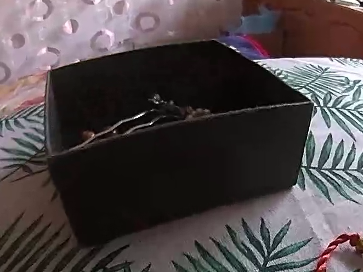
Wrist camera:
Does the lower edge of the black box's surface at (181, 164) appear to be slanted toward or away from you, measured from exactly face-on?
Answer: Away
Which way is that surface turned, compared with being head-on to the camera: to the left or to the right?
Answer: Right
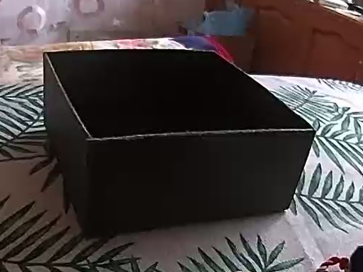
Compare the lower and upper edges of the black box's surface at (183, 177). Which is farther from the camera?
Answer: Lower
